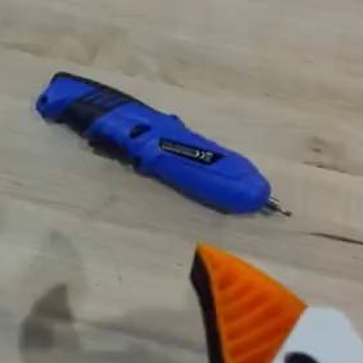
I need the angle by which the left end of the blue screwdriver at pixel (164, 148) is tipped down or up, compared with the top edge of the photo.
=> 29° up
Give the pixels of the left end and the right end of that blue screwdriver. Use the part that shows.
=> (45, 84) and (289, 216)
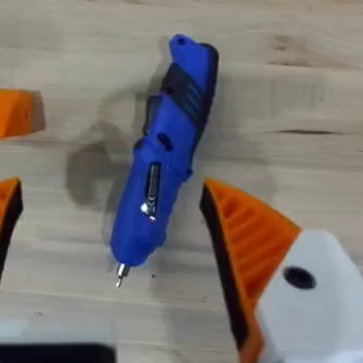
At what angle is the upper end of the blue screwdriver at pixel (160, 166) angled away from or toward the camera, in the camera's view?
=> 3° toward
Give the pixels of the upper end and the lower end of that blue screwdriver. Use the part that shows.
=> (204, 41) and (118, 287)
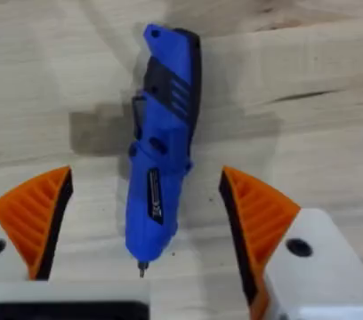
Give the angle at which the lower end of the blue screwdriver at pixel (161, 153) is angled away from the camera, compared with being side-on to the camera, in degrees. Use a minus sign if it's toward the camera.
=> 18
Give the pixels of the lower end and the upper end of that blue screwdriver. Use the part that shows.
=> (142, 277) and (180, 27)
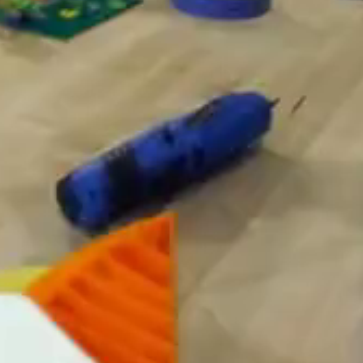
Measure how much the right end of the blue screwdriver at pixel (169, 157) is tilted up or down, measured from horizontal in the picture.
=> 28° up
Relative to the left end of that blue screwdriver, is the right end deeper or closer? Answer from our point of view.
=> deeper
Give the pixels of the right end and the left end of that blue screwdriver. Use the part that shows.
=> (275, 102) and (63, 212)
